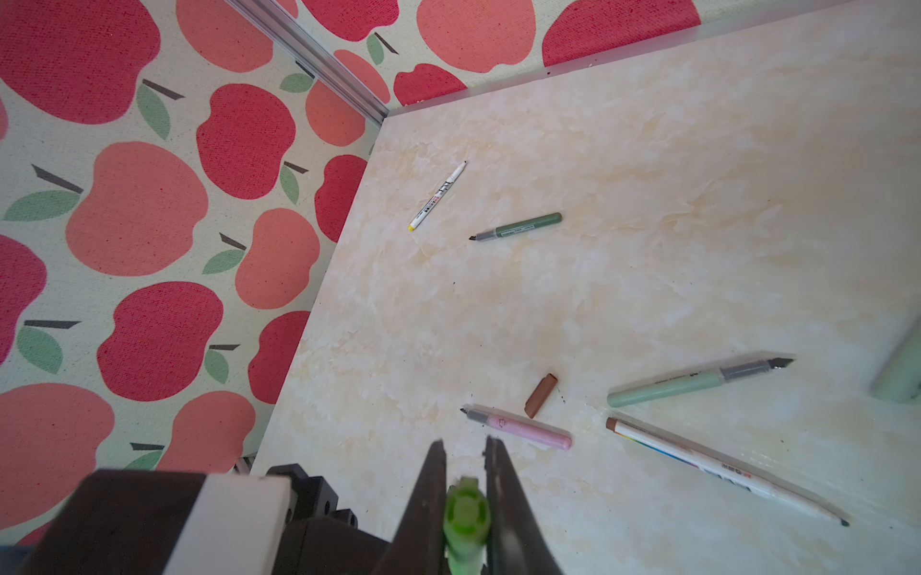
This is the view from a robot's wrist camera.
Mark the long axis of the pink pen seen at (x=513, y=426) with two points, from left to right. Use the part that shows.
(x=460, y=410) and (x=571, y=444)
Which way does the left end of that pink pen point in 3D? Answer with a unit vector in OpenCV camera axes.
x=-0.79, y=-0.02, z=0.62
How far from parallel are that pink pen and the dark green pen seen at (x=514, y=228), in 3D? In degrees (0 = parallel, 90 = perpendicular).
7°
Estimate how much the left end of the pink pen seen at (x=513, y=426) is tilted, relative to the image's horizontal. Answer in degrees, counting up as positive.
17
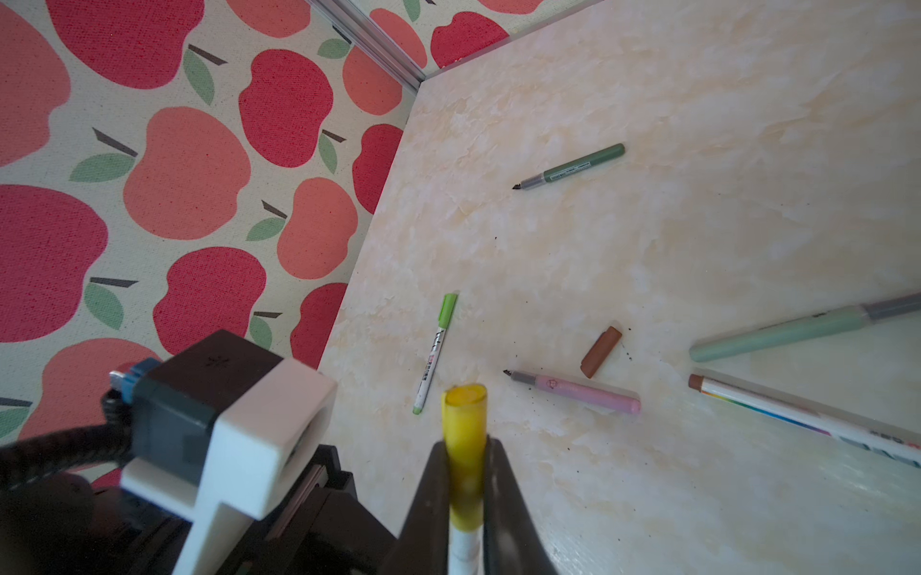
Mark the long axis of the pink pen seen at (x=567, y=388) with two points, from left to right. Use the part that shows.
(x=503, y=371) and (x=640, y=408)
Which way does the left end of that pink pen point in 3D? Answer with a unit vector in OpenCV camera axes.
x=-0.71, y=-0.04, z=0.70
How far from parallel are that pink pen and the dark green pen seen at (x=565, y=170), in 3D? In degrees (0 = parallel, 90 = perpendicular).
8°
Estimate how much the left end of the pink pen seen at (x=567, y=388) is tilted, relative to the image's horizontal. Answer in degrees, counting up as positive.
15
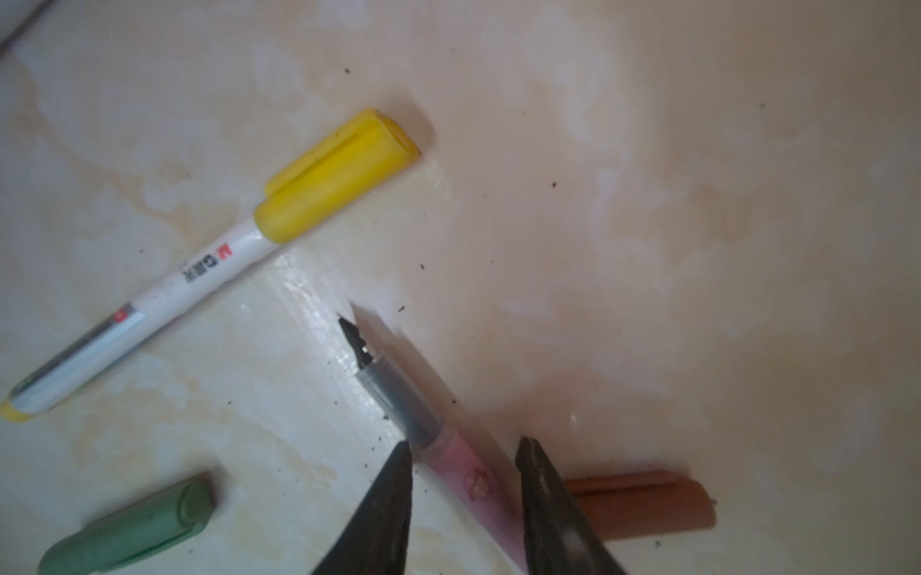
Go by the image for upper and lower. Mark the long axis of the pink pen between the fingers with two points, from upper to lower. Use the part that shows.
(x=335, y=322) and (x=535, y=557)
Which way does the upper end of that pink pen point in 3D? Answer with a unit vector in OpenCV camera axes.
x=-0.65, y=-0.76, z=-0.08
